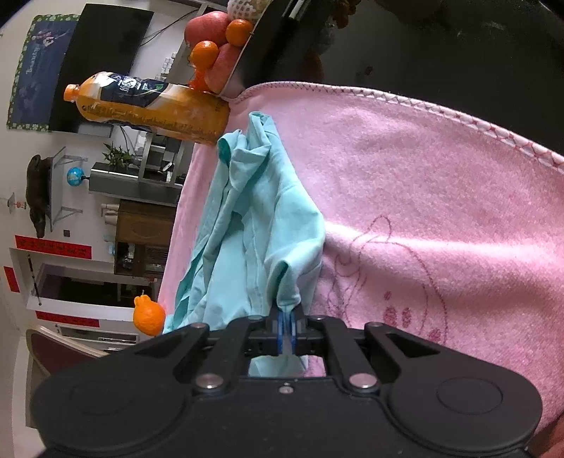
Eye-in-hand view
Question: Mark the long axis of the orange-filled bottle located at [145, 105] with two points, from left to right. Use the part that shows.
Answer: [64, 90] and [225, 127]

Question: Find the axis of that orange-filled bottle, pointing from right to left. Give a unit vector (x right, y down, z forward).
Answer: [-0.83, -0.18, -0.52]

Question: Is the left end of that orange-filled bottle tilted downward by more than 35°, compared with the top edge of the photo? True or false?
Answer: false

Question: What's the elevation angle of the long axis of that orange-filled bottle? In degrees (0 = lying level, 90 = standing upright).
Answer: 88°

